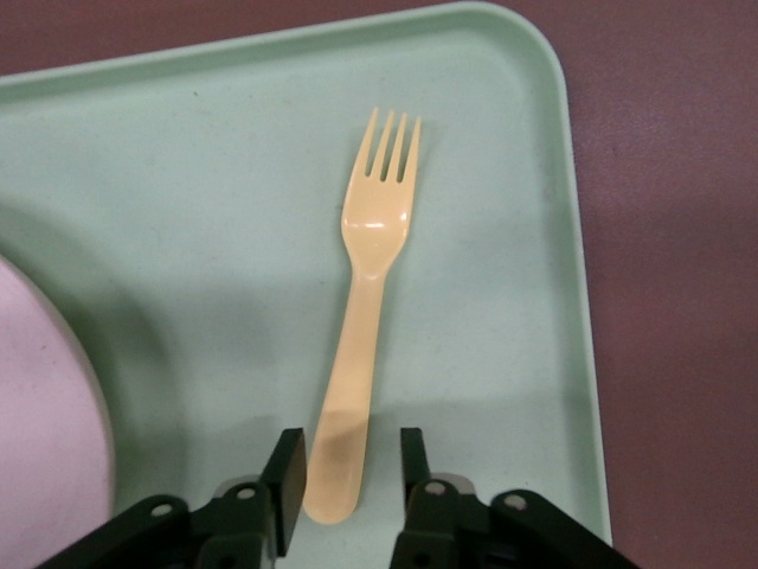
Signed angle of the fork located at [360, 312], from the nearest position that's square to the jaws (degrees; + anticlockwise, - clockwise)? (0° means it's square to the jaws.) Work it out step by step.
Ends: upper [393, 112]; lower [326, 523]
Axis, lower to upper (right, down, forward): (0.16, -0.98, -0.08)
Fingers: (0.00, -0.11, 0.99)
Result: -10
